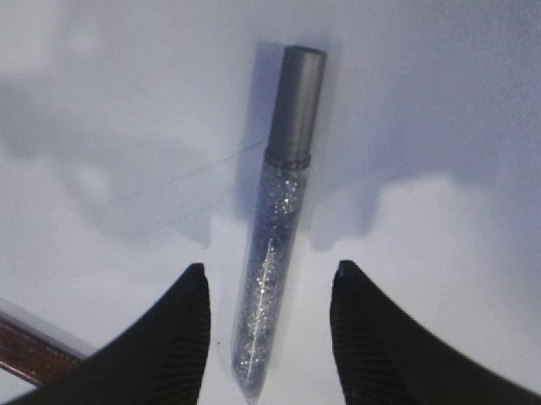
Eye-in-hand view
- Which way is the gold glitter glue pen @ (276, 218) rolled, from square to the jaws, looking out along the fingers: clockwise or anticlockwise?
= clockwise
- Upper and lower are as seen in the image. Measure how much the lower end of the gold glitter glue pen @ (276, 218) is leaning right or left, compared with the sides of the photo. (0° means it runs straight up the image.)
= left by 10°
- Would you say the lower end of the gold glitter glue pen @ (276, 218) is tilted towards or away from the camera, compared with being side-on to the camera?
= away from the camera
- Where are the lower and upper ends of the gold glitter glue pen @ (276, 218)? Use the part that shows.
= (243, 402) and (306, 47)
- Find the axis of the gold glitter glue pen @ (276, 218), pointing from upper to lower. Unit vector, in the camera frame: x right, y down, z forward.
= (-0.15, 0.88, 0.45)
